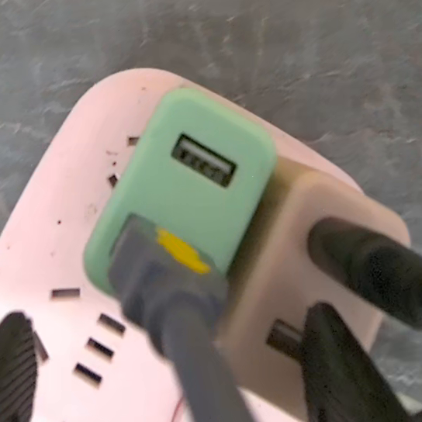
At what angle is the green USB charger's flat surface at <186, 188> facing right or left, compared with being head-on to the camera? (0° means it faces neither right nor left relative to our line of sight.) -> Right by 4°
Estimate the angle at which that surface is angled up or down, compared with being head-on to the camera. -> Up by 3°
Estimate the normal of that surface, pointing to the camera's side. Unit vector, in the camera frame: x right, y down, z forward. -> (0.12, -0.01, -0.99)
